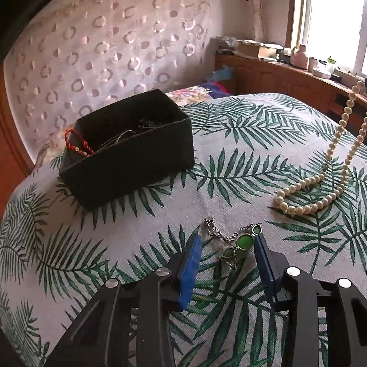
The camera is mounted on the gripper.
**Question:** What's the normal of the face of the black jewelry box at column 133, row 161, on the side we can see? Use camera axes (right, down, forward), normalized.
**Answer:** x=0.39, y=0.65, z=-0.66

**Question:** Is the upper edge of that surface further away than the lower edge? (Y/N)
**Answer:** N

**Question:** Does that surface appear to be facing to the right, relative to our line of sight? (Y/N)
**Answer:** Y

